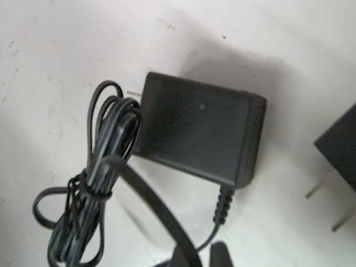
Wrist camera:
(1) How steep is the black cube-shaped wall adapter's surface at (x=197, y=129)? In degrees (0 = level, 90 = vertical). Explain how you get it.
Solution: Normal (right, down, forward): (-0.44, -0.03, -0.90)
Up: (-0.46, -0.01, -0.89)
Result: 1 degree.
